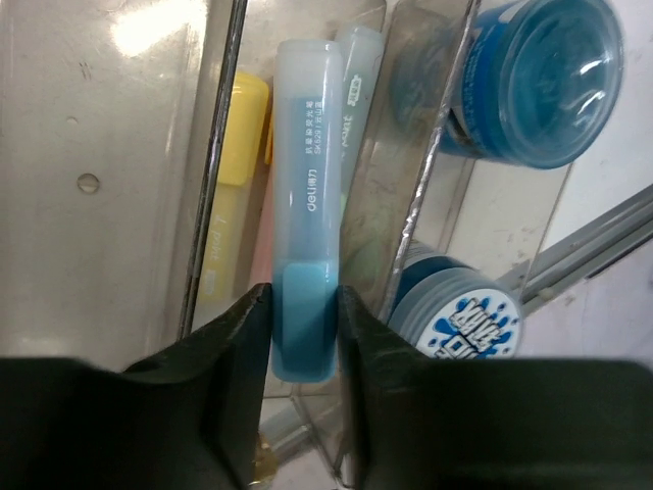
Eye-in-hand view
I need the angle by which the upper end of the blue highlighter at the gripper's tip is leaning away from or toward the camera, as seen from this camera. 1° toward
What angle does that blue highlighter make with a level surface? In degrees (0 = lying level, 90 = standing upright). 13°
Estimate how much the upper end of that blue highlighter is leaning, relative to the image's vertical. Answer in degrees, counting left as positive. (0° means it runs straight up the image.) 0
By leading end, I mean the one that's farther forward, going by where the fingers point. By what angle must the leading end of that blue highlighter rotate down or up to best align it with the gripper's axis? turn it 44° down
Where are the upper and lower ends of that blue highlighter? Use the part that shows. x=307, y=40 and x=305, y=383
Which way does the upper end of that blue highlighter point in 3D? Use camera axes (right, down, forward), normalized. [0.01, -1.00, -0.08]
